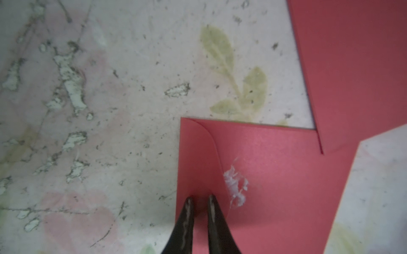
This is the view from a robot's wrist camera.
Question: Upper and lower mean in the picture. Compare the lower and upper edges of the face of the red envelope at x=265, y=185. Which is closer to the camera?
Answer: Upper.

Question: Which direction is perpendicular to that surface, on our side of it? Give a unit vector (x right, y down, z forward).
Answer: [0.01, 0.25, -0.97]

